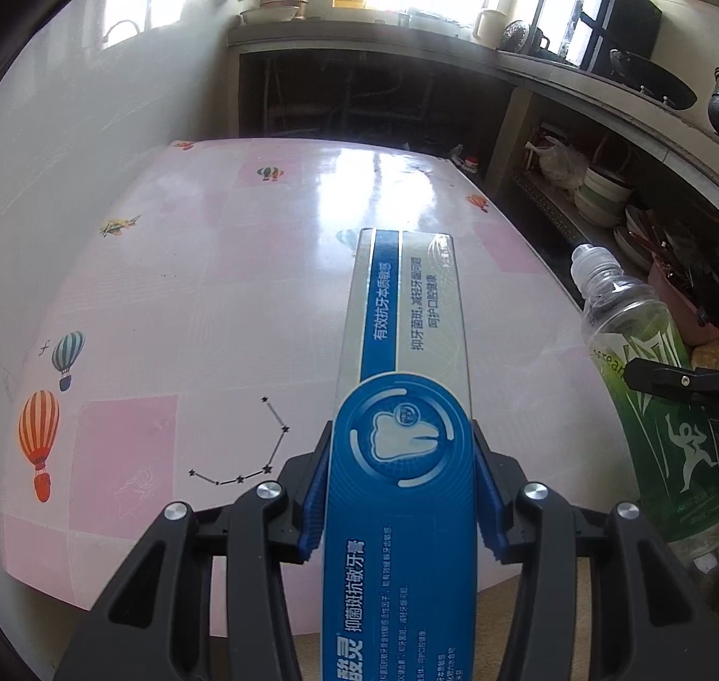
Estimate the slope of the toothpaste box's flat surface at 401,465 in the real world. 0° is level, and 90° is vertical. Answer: 8 degrees
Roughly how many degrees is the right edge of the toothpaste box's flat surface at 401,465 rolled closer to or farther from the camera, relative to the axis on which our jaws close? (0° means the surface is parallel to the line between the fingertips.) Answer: Farther from the camera by 2 degrees
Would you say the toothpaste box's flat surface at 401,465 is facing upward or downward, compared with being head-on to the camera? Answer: Upward
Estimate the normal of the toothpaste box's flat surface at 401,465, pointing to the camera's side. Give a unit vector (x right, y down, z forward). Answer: [-0.04, -0.56, -0.83]
